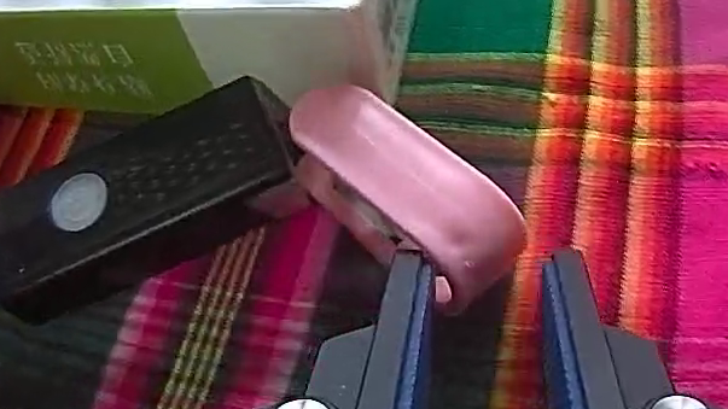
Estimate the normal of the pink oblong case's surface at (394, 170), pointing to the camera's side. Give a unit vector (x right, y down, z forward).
x=-0.17, y=-0.50, z=-0.85
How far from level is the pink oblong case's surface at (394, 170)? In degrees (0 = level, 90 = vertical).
2 deg
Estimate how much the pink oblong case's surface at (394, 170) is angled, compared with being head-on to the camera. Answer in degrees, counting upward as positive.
33
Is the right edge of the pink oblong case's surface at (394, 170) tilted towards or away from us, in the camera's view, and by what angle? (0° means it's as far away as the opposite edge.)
Towards by 10 deg
